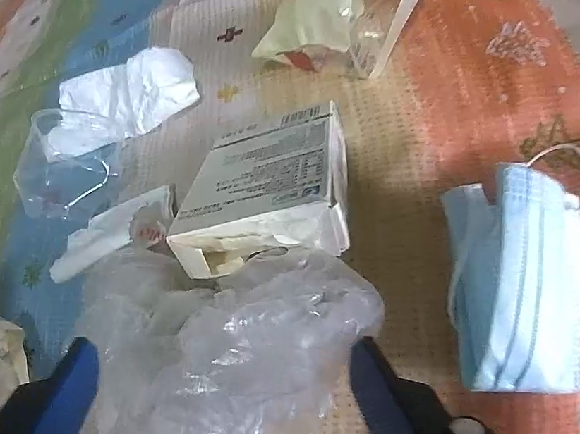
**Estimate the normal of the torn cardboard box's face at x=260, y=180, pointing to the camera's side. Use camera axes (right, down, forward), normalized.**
x=-0.33, y=-0.80, z=-0.51

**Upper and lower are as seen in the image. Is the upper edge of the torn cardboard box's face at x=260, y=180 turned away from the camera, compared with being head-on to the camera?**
Yes.

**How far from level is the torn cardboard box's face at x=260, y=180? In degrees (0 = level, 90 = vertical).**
28 degrees.

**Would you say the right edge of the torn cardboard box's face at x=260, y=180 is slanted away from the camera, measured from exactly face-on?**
No.

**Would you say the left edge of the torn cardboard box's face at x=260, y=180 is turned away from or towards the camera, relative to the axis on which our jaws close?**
Away.

